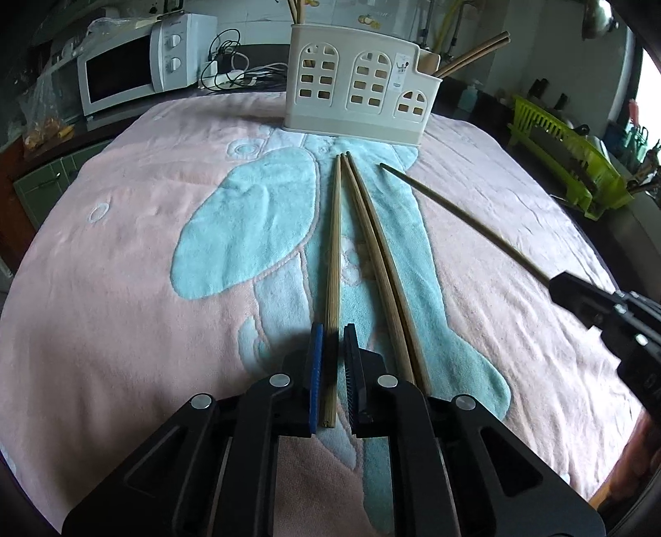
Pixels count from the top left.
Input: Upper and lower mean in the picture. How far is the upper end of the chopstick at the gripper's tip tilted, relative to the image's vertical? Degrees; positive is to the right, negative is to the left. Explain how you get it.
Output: Ends: upper <338, 155>; lower <327, 427>
Result: 2
